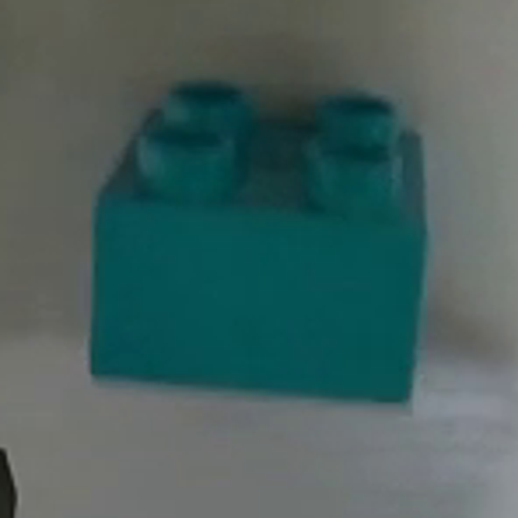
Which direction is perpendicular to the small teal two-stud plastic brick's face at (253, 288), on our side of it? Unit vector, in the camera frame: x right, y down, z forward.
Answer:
(-0.09, 0.32, -0.94)
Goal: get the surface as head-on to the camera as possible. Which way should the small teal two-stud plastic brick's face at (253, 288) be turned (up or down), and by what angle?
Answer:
Turn it 20 deg up.
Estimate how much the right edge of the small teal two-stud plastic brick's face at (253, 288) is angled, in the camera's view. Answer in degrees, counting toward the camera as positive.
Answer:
6
